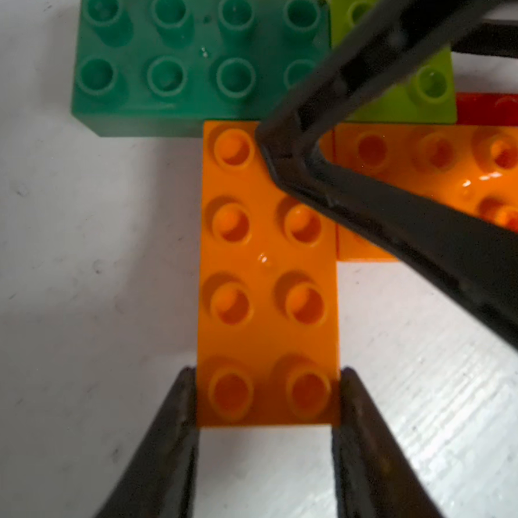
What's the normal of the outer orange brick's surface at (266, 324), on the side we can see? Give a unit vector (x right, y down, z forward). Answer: x=0.01, y=0.02, z=-1.00
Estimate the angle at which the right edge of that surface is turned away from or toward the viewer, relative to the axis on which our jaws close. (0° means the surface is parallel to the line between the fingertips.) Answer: away by 1 degree
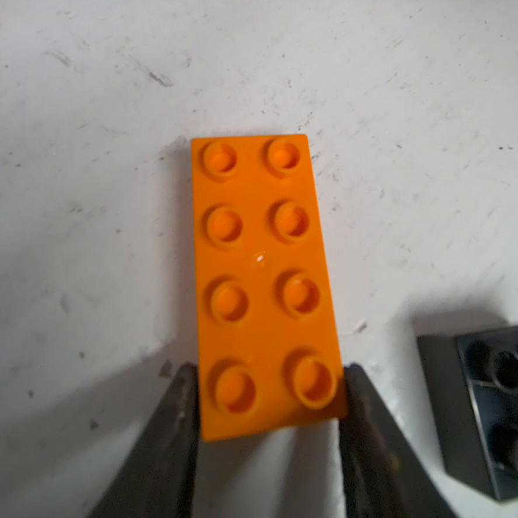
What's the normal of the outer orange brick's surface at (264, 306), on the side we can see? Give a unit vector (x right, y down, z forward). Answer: x=0.07, y=-0.17, z=-0.98
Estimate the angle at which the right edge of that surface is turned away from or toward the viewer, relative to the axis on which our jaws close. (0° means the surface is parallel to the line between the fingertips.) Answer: away by 6 degrees
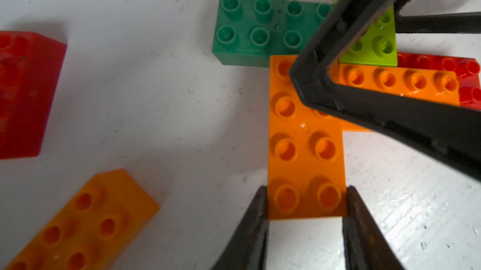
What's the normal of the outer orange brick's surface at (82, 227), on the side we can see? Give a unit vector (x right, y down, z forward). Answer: x=-0.12, y=-0.02, z=-0.99
